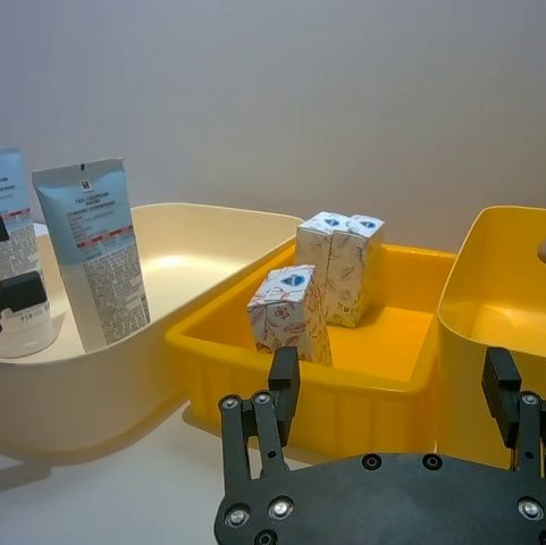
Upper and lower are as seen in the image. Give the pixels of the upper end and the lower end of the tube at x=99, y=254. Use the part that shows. x=78, y=161 and x=119, y=343
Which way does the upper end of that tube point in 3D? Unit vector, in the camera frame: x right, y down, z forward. (-0.14, -0.97, -0.21)
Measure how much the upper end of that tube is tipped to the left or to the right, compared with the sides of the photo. to the left by 13 deg
